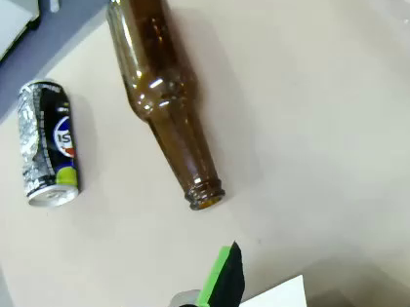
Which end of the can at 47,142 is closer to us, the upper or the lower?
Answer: lower
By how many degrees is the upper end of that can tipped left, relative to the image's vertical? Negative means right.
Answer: 5
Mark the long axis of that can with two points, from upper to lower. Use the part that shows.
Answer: 44,79 and 54,206
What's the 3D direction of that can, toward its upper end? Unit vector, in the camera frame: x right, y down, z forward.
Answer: [-0.24, -0.93, 0.28]
